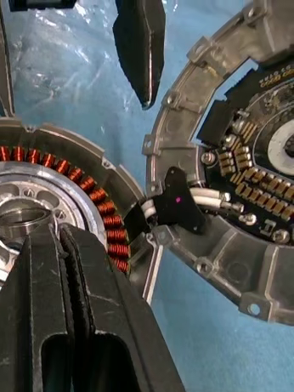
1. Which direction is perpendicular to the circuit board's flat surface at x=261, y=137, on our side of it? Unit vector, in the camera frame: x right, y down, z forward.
(-0.44, -0.24, -0.87)
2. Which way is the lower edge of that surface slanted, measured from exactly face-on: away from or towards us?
towards
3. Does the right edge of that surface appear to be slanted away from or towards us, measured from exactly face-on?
towards
